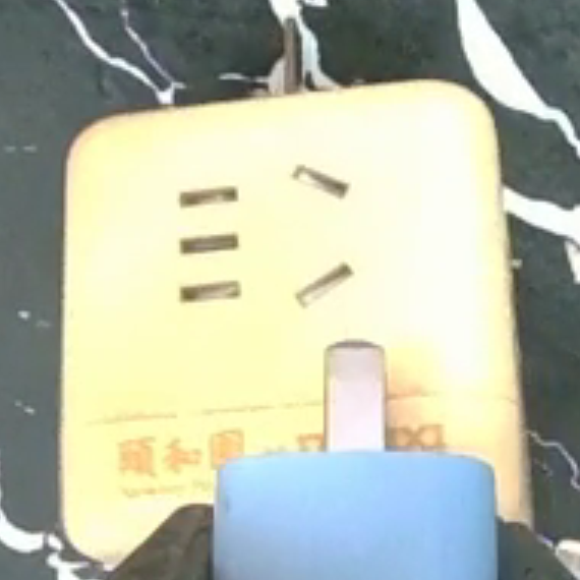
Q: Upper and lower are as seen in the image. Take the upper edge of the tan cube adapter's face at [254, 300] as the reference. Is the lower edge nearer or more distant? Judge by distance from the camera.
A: nearer
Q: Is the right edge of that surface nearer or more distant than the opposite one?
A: nearer
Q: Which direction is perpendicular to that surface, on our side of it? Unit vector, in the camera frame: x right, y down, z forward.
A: x=-0.22, y=-0.19, z=-0.96
